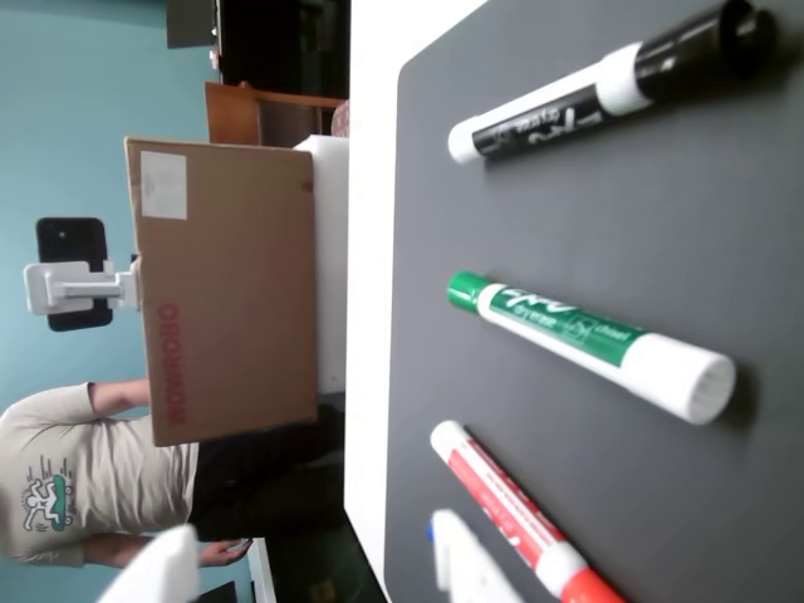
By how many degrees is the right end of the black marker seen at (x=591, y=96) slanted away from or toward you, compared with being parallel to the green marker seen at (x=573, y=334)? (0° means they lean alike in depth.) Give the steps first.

Ends: right (x=773, y=28); left (x=450, y=152)
Axis, left to right (right, down, forward): x=0.40, y=0.11, z=-0.91
Other ends: right (x=727, y=401); left (x=449, y=281)
Other axis, left to right: x=0.38, y=0.25, z=-0.89
Result: away from me by 4°

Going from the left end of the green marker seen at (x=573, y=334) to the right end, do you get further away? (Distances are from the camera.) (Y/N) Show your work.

Ends: right (x=727, y=401); left (x=449, y=281)
Axis, left to right (right, down, forward): x=0.38, y=0.25, z=-0.89
Result: N

